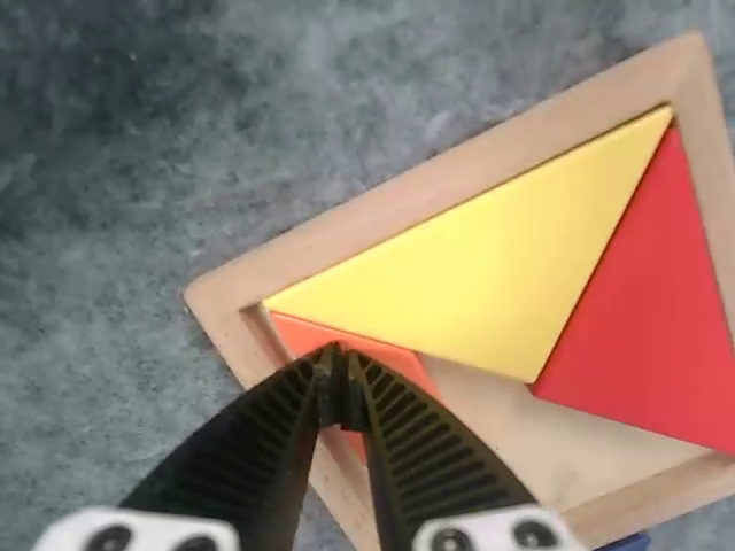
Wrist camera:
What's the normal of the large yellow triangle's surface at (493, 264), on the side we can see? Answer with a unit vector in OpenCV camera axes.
[0.07, 0.39, -0.92]

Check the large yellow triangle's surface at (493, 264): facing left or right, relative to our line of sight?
right

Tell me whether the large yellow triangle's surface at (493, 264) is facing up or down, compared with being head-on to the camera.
down

